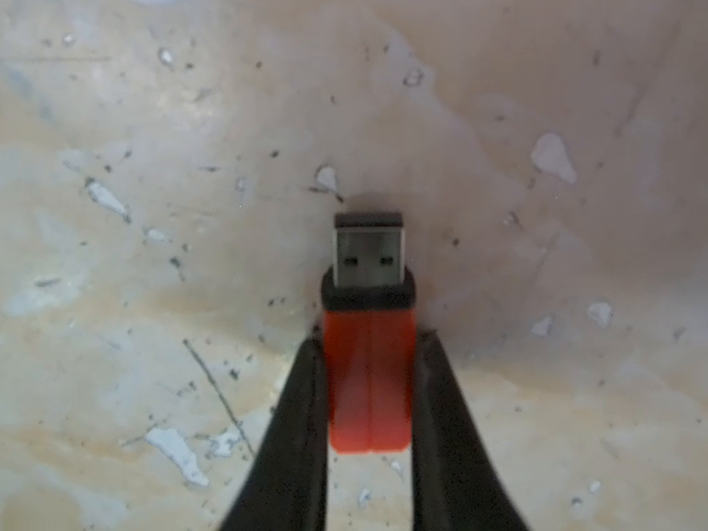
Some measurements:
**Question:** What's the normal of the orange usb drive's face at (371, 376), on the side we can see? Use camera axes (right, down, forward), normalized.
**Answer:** (0.01, 0.61, -0.79)

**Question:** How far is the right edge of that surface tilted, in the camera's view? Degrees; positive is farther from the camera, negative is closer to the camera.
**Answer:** 3

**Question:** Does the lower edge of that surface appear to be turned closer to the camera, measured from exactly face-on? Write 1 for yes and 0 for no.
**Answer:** 0

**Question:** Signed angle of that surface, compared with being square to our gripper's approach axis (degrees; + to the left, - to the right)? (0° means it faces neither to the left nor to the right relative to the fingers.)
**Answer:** -2

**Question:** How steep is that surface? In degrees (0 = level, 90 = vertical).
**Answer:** 5 degrees

